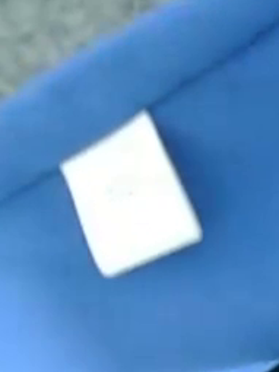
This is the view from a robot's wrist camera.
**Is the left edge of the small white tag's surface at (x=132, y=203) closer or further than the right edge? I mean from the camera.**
Further.

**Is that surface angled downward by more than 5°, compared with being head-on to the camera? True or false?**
True.

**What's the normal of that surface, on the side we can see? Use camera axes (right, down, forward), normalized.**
(-0.27, 0.39, -0.88)

